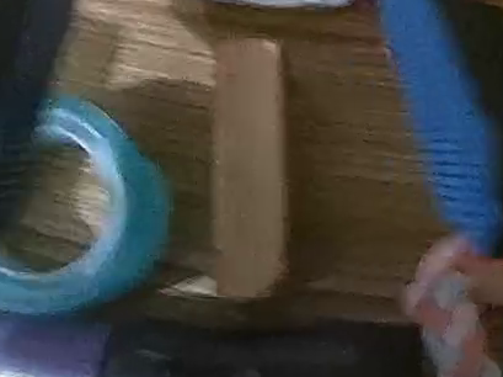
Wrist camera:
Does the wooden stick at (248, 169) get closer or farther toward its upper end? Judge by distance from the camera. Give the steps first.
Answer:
Ends: upper (249, 37); lower (246, 300)
Axis, lower to upper (right, down, forward): [0.00, -0.99, 0.13]
Result: farther
